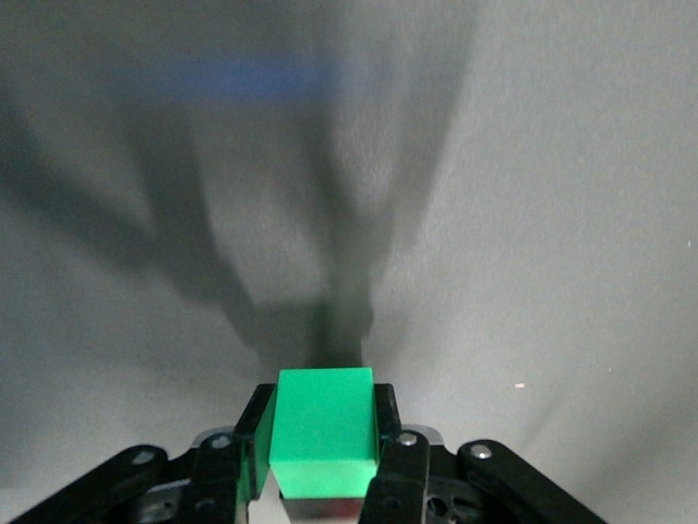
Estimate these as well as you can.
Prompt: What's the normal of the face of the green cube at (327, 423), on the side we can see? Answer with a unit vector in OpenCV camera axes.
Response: (-0.02, -0.73, -0.68)

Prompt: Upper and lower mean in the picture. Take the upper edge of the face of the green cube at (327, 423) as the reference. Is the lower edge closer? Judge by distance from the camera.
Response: Yes.

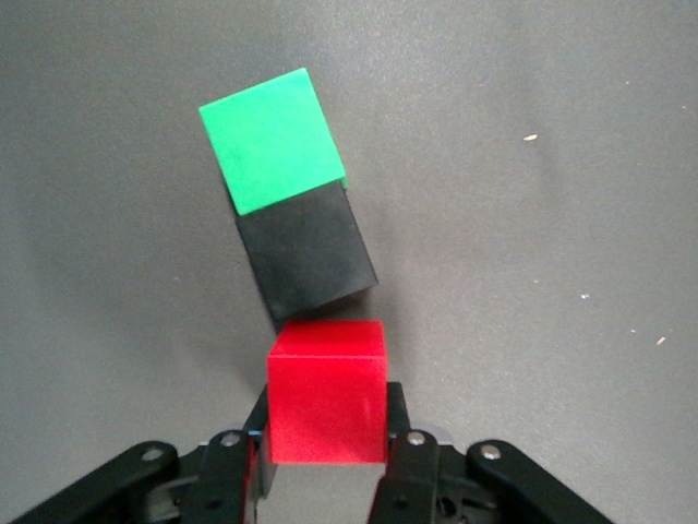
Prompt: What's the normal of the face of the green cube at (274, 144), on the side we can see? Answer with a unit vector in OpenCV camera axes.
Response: (0.03, 0.03, -1.00)

